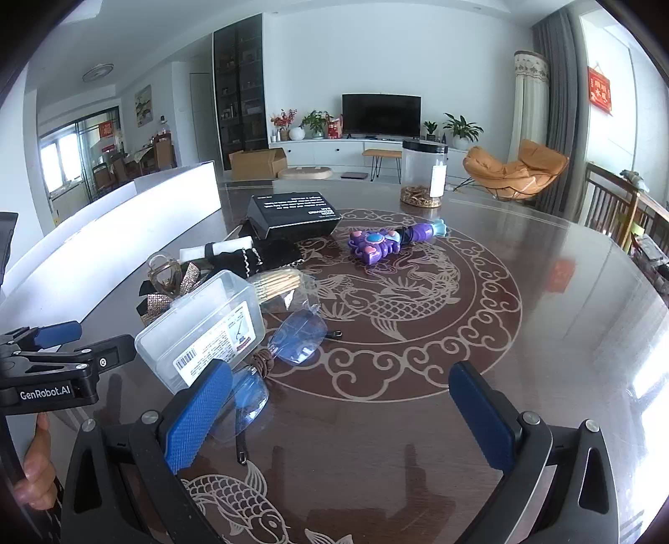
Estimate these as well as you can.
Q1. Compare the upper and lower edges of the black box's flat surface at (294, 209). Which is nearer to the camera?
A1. The lower edge

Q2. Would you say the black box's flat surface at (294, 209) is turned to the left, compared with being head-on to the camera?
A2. No

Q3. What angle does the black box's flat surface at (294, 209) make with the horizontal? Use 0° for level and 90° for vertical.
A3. 28 deg

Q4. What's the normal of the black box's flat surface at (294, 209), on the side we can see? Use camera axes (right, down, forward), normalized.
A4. [0.37, -0.62, -0.69]

